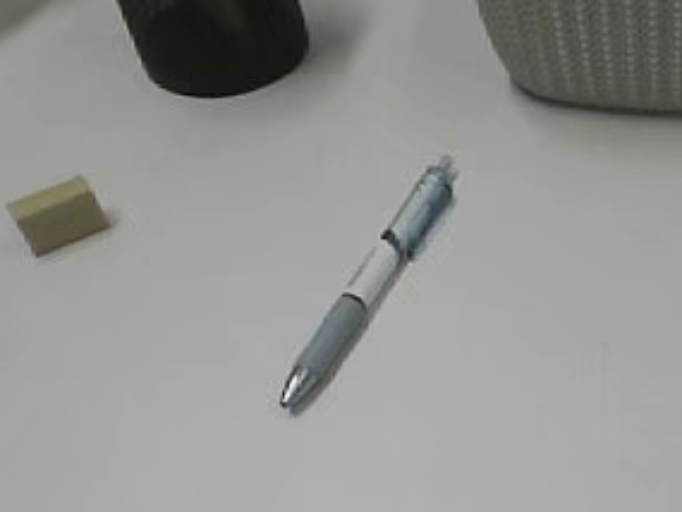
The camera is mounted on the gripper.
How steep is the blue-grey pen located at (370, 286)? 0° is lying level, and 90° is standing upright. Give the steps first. Ends: lower (284, 410); upper (455, 162)
Axis, upper to lower (right, down, forward): [-0.47, 0.66, -0.59]
Up: [-0.20, -0.73, -0.66]
Result: 0°
